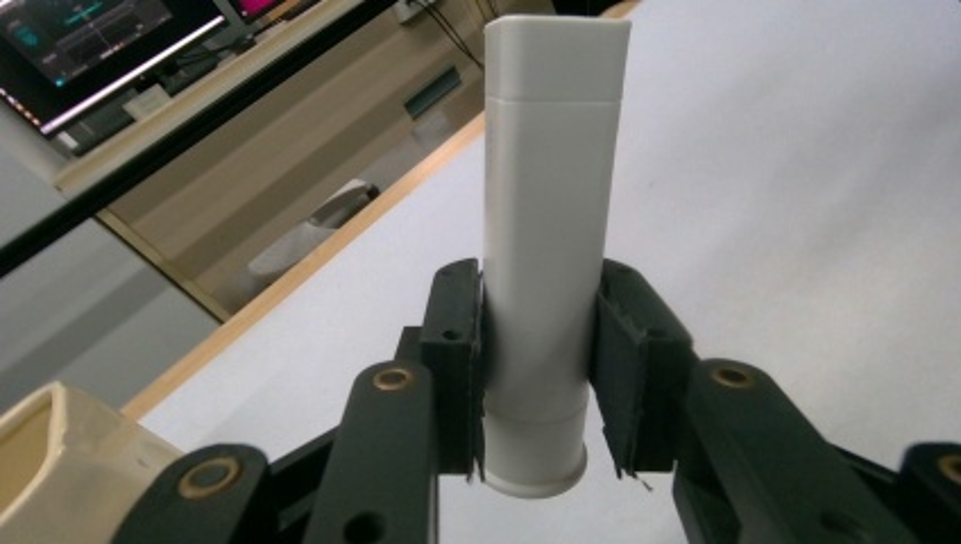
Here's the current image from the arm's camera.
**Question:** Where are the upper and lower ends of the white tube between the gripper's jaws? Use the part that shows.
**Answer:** (x=556, y=16) and (x=529, y=496)

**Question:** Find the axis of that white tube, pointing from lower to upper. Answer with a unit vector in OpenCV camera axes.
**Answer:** x=0.02, y=-0.95, z=-0.30

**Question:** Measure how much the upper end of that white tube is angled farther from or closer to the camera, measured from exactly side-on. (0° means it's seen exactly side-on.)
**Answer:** closer by 20 deg

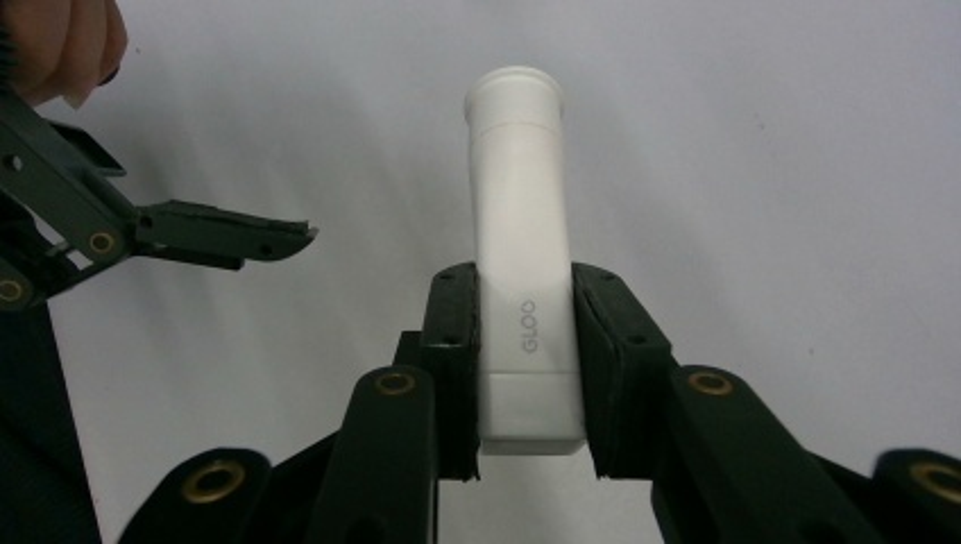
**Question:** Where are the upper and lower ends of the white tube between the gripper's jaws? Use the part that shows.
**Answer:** (x=511, y=68) and (x=530, y=455)

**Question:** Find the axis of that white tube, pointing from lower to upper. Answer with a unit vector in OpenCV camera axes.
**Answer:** x=-0.01, y=-0.93, z=0.37

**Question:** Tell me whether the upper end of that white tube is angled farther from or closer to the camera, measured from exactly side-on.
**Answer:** farther

